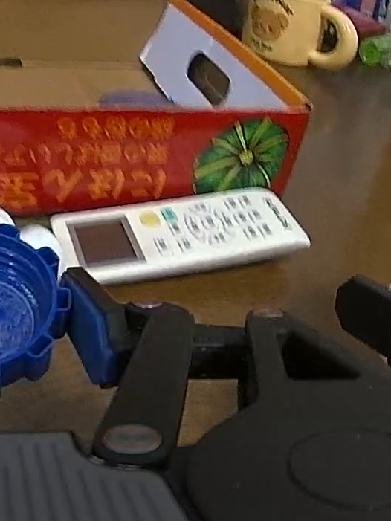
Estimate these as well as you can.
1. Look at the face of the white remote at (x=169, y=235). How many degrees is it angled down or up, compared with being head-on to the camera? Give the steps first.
Normal (right, down, forward): [0.16, -0.70, -0.69]
Result: Up by 48 deg
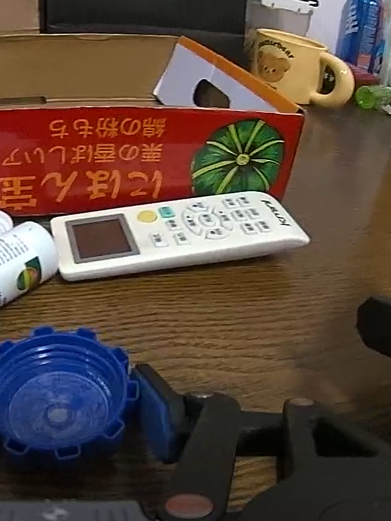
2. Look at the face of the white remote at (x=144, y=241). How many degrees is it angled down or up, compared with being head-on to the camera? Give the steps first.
Normal (right, down, forward): [0.09, -0.76, -0.64]
Result: Up by 52 deg
